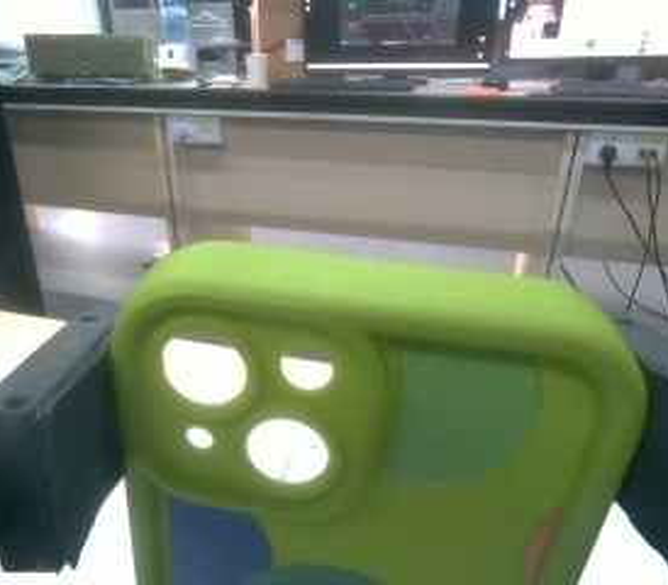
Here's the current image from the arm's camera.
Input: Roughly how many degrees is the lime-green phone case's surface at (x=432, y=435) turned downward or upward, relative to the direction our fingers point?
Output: 1 degree down
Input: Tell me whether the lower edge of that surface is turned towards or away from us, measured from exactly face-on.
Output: away
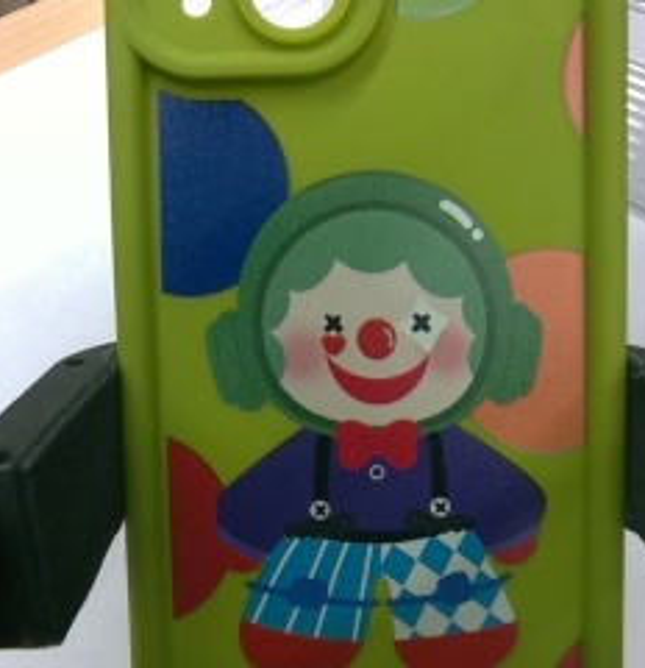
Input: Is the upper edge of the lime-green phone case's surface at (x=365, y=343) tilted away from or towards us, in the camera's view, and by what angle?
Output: 5 degrees towards
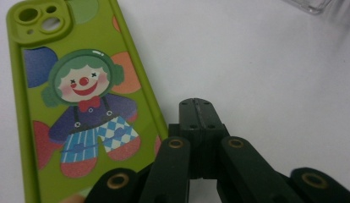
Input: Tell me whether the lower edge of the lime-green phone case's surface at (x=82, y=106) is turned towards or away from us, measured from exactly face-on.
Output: towards
